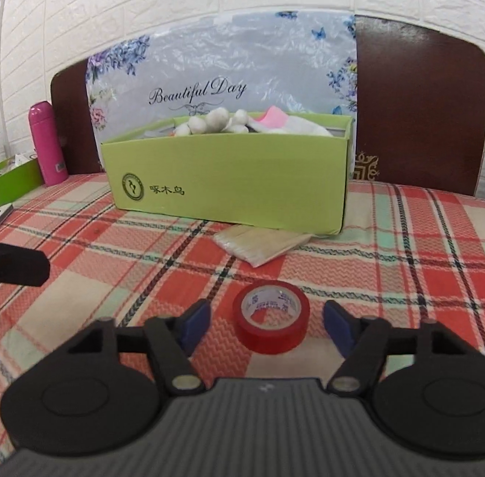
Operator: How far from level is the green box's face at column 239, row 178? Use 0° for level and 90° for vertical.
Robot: 90 degrees
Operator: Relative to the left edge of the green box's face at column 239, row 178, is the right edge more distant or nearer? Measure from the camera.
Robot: nearer
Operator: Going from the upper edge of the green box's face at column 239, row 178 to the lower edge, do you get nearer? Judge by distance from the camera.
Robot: no
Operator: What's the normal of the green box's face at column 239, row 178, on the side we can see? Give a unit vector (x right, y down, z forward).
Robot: (-0.38, 0.55, -0.74)
